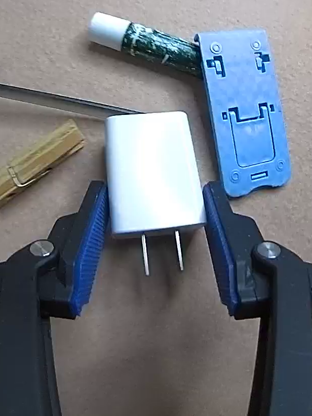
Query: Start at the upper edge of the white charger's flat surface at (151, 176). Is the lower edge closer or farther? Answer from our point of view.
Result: Closer
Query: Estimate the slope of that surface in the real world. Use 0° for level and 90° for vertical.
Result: 7°
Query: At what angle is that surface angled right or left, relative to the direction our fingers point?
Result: Right by 5°
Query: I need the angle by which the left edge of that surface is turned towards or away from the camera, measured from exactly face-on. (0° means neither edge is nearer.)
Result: Towards by 3°
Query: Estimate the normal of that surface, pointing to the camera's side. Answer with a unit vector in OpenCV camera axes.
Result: x=0.07, y=-0.16, z=-0.98
